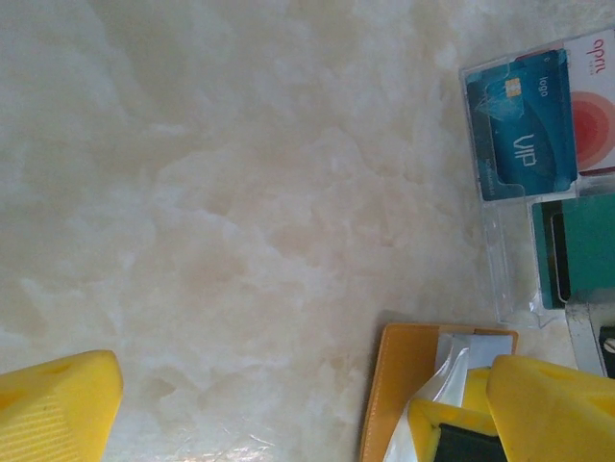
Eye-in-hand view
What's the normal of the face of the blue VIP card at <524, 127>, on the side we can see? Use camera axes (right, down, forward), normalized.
x=-0.45, y=0.29, z=-0.84
